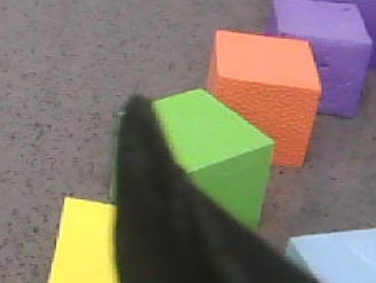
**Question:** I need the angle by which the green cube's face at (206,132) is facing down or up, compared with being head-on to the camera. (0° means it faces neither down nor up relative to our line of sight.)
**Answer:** up by 55 deg

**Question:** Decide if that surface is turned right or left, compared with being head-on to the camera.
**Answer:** right

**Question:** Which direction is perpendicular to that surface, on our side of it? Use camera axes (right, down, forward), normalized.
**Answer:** [0.12, -0.81, -0.57]

